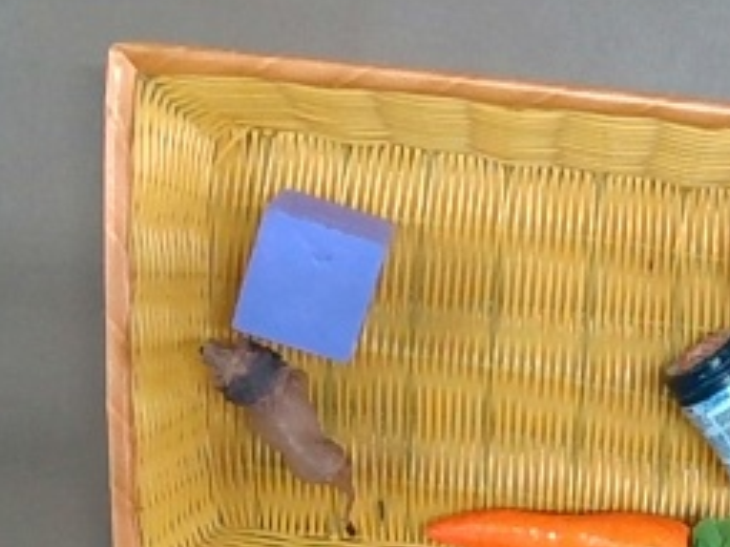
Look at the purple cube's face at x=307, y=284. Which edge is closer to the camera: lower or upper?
the upper edge
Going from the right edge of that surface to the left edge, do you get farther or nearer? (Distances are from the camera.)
farther
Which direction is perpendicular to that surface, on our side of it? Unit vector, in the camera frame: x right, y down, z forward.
[-0.10, 0.16, -0.98]
